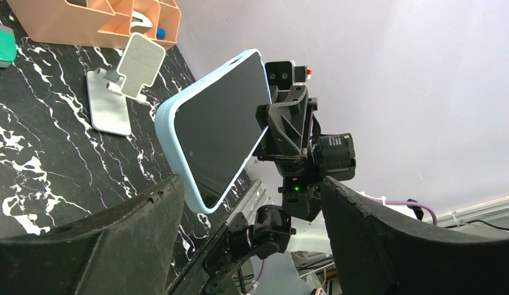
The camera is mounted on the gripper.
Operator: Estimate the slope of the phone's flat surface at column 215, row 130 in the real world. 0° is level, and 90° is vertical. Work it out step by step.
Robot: Normal (right, down, forward): [0.92, -0.04, -0.40]
Up: [0.84, -0.40, -0.38]
Result: 21°
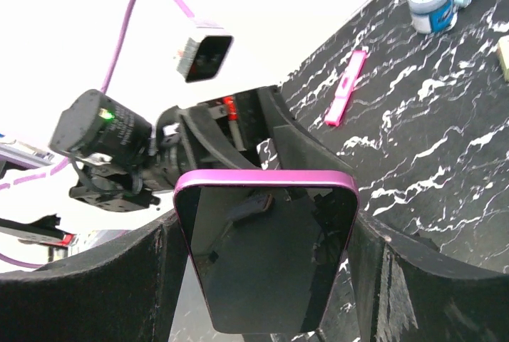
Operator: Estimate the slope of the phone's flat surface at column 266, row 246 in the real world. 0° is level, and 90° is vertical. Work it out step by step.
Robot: Normal (right, down, forward): [-0.04, 0.59, -0.80]
Up: [-0.57, -0.37, -0.73]
Result: 67°
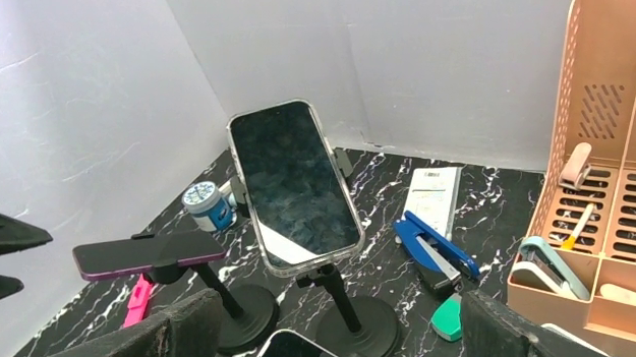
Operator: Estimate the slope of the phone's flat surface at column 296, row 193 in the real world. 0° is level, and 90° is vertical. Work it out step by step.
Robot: Normal (right, down, forward): [-0.07, -0.55, -0.83]
Up: [-0.31, -0.76, -0.57]
Result: 24°
